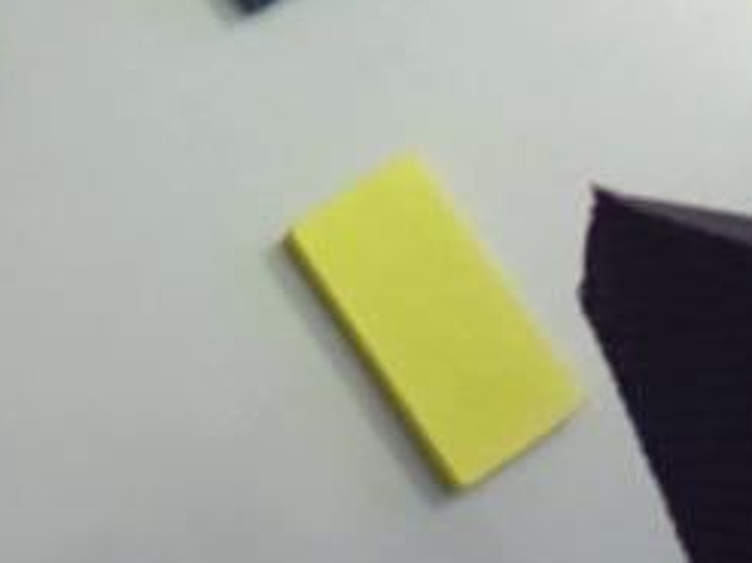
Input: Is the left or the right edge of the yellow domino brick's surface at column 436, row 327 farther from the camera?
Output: right
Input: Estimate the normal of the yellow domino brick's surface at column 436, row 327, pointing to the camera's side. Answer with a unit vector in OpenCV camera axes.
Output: [0.13, -0.18, -0.98]
